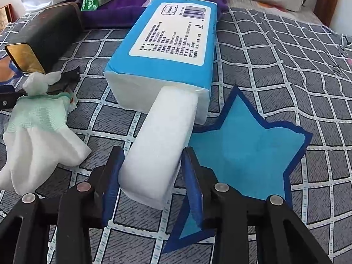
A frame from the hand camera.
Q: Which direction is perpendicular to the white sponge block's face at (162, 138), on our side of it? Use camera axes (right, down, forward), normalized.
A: [0.03, -0.46, -0.89]
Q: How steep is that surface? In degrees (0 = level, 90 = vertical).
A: 3°.
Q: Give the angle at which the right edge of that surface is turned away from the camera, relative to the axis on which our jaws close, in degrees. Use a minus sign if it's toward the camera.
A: -4
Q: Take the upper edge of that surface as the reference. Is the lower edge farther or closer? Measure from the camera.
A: Closer.
